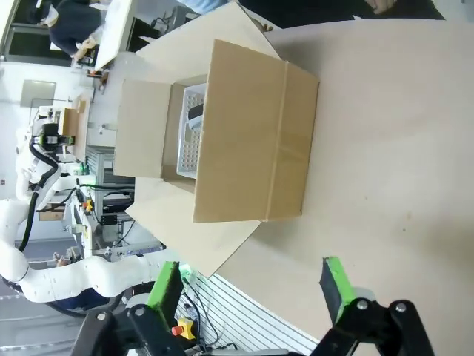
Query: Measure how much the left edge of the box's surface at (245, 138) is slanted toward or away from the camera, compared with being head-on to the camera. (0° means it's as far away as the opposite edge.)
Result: toward the camera by 38°
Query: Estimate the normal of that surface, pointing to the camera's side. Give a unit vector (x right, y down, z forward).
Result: x=0.59, y=0.19, z=-0.79
